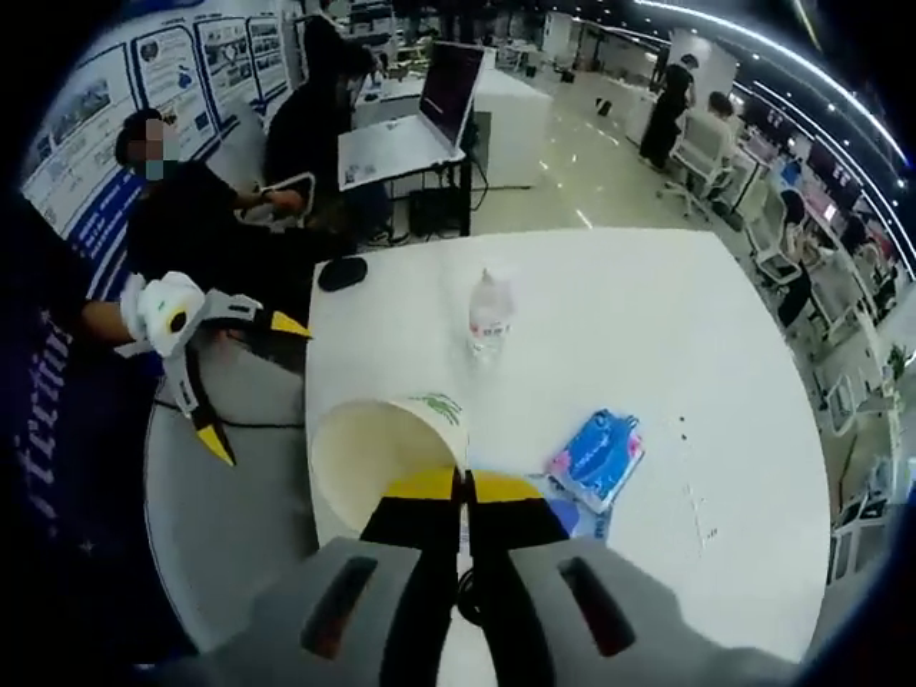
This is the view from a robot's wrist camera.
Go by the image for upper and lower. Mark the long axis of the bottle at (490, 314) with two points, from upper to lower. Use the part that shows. (496, 270) and (484, 358)
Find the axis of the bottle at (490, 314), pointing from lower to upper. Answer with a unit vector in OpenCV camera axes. (0.03, -0.66, -0.76)
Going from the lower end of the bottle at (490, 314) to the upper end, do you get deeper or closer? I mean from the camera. Closer.
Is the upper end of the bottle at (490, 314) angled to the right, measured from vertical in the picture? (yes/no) Yes.
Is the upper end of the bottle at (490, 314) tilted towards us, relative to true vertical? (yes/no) No.
